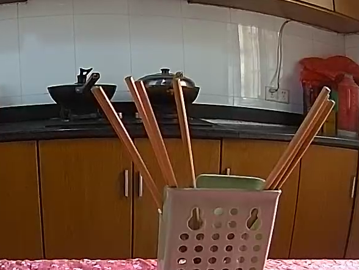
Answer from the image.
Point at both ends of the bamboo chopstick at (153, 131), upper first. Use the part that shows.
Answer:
(131, 75) and (172, 187)
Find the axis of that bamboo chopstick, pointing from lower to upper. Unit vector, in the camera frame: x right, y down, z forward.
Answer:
x=-0.25, y=-0.84, z=-0.49
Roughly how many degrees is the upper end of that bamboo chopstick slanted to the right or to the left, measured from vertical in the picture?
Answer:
To the left by 20°.
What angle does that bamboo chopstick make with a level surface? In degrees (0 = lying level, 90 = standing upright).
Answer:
59°.
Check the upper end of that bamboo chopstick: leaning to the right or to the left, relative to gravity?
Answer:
To the left.
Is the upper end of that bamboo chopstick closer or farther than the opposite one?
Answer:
Closer.
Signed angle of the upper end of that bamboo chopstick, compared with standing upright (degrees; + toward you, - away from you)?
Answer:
25
